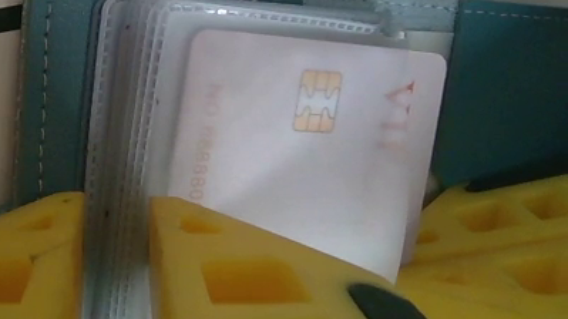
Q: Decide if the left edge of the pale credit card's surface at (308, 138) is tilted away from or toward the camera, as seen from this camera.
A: toward the camera
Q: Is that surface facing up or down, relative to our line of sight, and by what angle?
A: 21° down
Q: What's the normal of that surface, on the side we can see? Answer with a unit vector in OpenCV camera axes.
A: [0.53, 0.32, -0.78]
